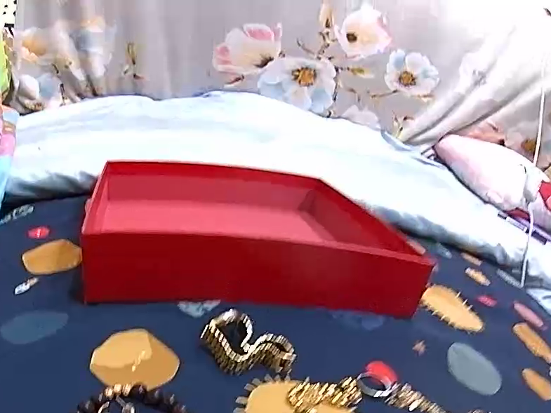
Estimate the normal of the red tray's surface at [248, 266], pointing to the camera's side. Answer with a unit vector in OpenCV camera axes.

(0.27, 0.31, -0.91)

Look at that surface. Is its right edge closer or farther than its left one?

farther

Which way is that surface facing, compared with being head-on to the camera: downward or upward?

downward

